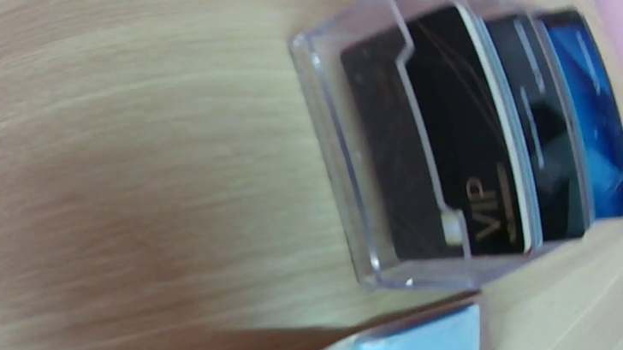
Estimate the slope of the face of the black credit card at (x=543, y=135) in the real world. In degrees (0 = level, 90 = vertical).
41°
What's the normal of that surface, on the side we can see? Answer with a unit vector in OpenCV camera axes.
x=-0.30, y=0.06, z=-0.95
